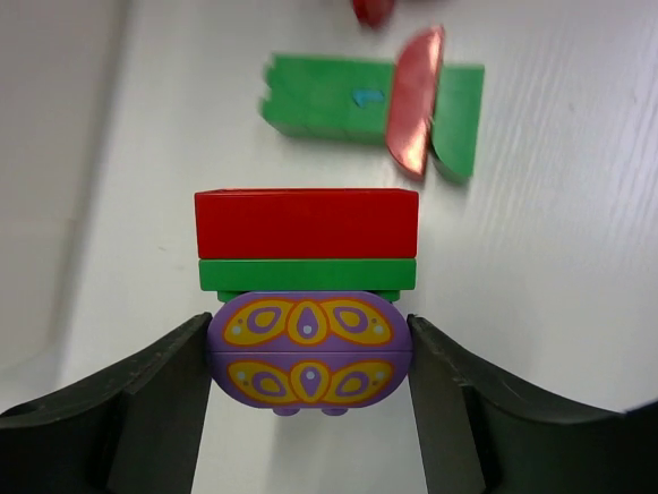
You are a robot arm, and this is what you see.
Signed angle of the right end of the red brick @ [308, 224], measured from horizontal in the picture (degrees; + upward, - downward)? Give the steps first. Ends: right [418, 223]; left [196, 226]
Result: 1
